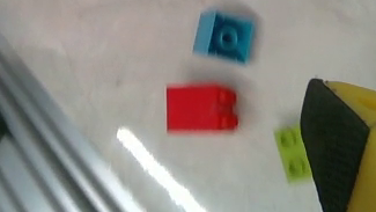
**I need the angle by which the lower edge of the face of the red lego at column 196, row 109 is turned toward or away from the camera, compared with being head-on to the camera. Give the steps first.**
Normal (right, down, forward): x=-0.38, y=-0.02, z=-0.92
Result: toward by 1°

